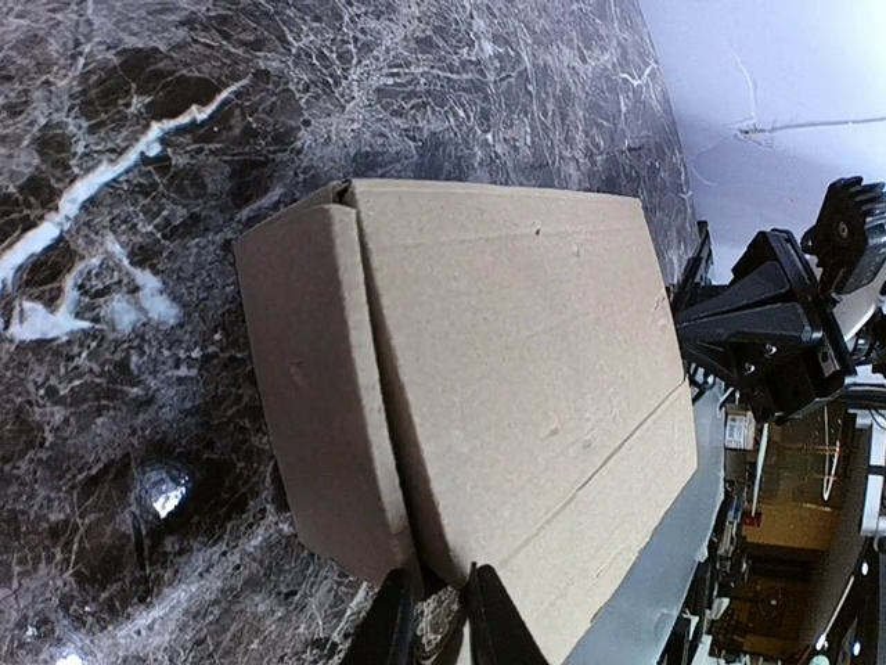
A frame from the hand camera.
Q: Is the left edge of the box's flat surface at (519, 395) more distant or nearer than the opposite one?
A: Nearer
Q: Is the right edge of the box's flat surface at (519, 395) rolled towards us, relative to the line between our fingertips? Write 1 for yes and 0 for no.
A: 0
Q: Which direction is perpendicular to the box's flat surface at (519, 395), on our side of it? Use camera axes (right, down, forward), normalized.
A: x=0.70, y=-0.14, z=-0.70
